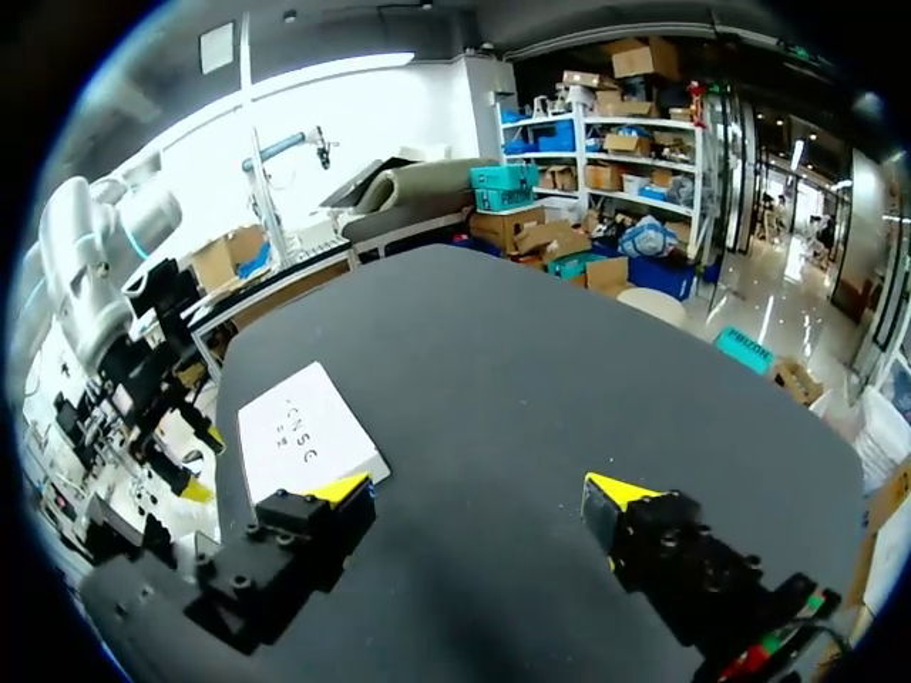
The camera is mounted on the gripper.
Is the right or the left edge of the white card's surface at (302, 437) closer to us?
Right
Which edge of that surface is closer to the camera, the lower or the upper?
Lower
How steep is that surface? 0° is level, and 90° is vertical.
2°
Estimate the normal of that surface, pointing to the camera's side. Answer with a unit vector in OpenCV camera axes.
x=-0.12, y=-0.83, z=-0.55
